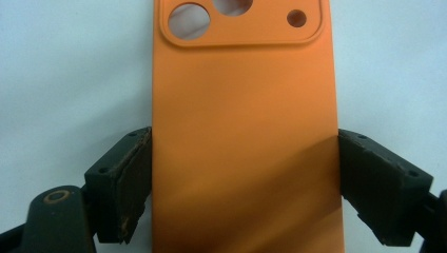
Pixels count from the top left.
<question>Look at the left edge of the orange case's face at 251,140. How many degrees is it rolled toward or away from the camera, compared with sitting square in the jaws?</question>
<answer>0 degrees</answer>
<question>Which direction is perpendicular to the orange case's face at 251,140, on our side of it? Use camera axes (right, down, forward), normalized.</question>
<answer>(0.01, -0.04, -1.00)</answer>
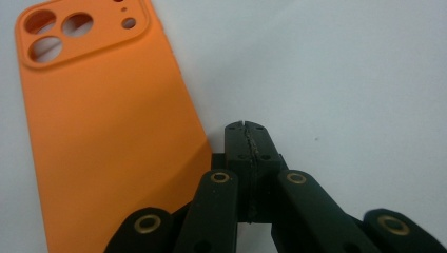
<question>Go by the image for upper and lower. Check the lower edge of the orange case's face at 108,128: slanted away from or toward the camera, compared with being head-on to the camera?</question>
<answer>toward</answer>
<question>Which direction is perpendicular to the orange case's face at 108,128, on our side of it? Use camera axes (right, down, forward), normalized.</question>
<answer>(0.03, -0.26, -0.97)</answer>
